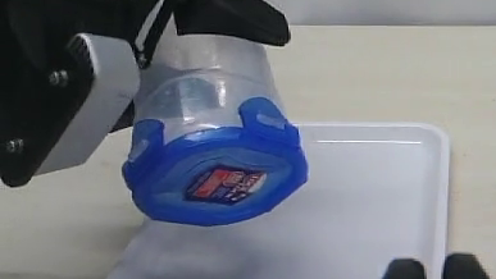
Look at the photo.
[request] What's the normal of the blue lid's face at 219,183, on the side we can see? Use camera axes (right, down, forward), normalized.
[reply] x=0.23, y=0.74, z=-0.63
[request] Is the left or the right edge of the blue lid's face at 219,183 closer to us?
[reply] The left edge
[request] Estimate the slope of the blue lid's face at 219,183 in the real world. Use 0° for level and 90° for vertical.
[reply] 70 deg
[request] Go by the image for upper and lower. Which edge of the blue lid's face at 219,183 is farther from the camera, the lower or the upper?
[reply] The lower edge
